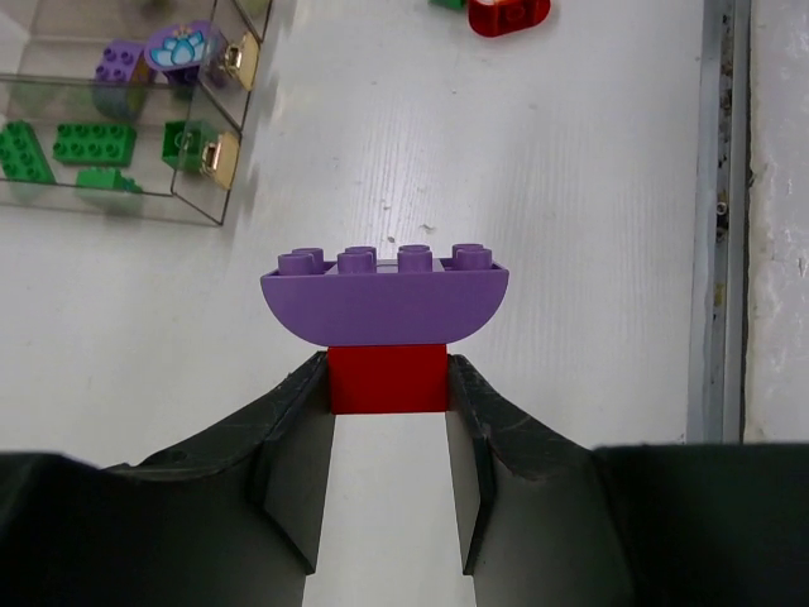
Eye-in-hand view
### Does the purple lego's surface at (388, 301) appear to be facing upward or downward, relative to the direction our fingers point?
Up.

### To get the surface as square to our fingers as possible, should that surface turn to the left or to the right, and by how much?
0 deg.

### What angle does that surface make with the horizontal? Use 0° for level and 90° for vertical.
26 deg.

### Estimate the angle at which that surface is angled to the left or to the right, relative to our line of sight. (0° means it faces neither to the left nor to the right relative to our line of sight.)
2 deg left.

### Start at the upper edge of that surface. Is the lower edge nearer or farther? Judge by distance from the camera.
Farther.

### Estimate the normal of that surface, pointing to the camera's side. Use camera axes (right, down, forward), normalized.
(-0.01, 0.24, -0.97)

